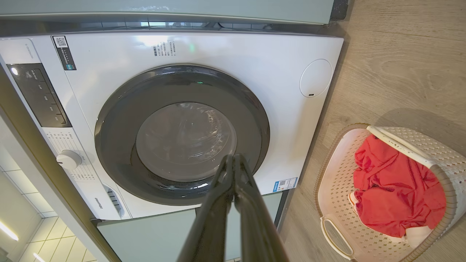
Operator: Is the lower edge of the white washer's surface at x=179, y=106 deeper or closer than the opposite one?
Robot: deeper
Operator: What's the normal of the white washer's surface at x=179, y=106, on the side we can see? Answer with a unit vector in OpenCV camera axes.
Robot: (0.23, 0.50, -0.83)
